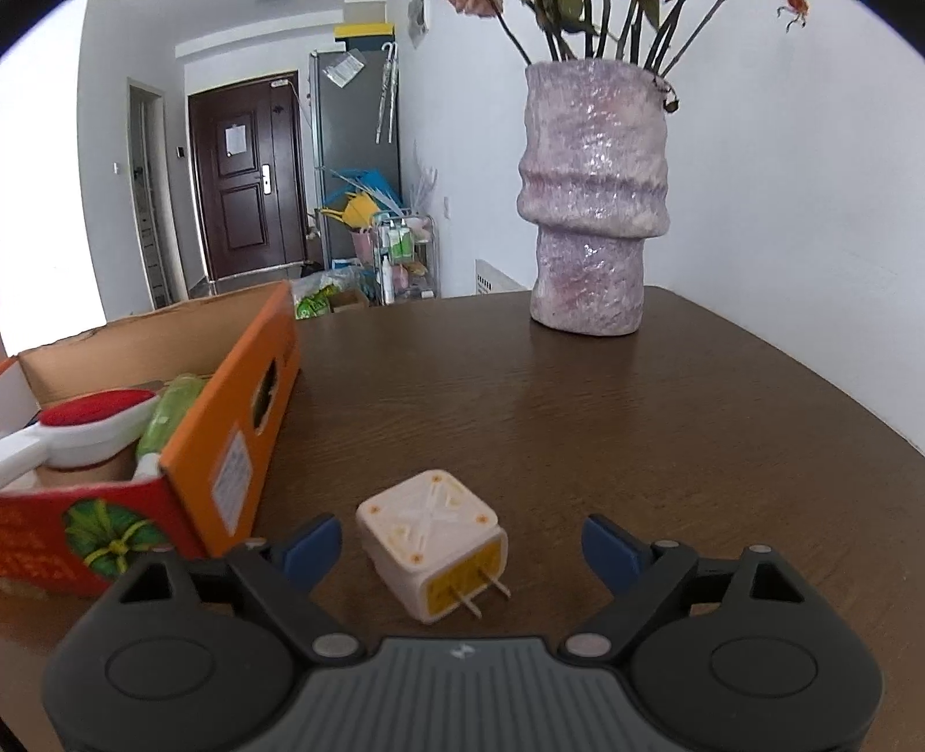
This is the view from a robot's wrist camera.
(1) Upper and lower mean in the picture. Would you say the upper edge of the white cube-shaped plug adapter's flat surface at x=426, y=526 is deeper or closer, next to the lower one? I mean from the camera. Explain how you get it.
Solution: Normal (right, down, forward): (-0.02, -0.86, -0.51)
Result: deeper
